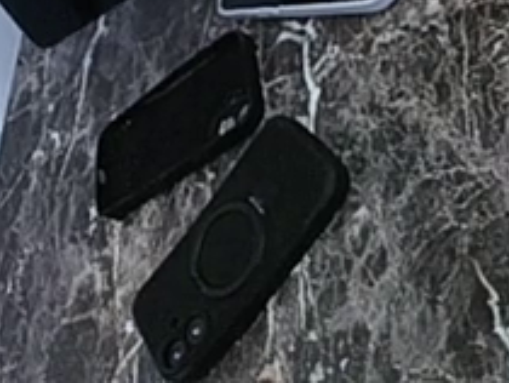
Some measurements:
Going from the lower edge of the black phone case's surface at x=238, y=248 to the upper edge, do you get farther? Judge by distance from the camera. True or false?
true
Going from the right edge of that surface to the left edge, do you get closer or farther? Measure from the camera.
farther
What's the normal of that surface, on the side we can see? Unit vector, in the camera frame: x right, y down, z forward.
[-0.70, -0.29, -0.65]
